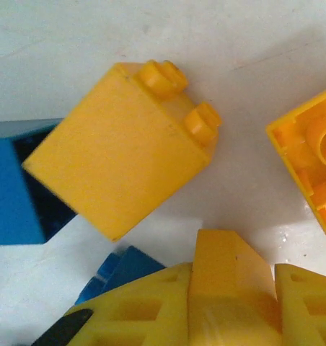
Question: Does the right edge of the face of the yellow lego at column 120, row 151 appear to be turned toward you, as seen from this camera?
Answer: yes

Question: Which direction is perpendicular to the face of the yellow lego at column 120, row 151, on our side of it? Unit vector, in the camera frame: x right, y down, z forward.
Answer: [-0.24, 0.36, -0.90]

